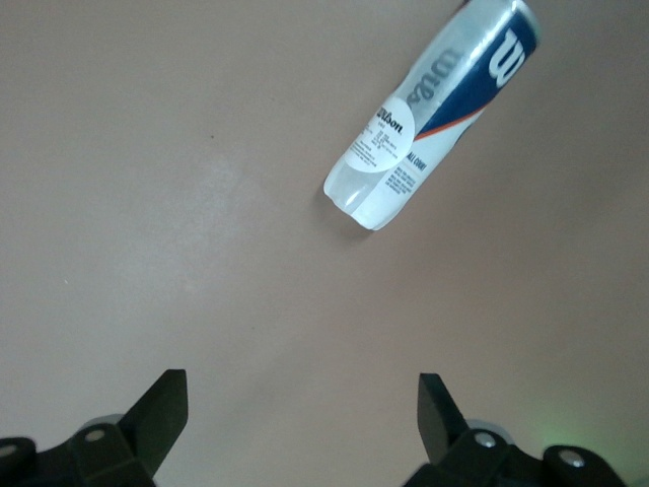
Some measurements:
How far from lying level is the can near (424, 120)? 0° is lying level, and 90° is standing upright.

0°

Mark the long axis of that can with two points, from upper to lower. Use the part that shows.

(523, 2) and (345, 213)

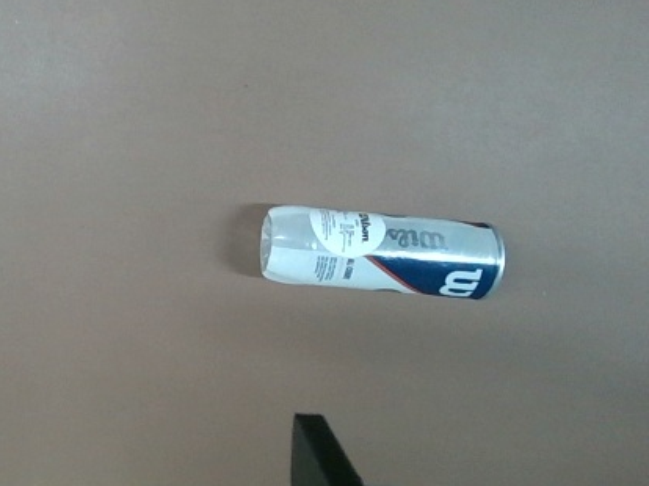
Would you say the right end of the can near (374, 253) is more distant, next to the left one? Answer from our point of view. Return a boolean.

True

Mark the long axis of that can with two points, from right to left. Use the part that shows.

(504, 265) and (260, 242)

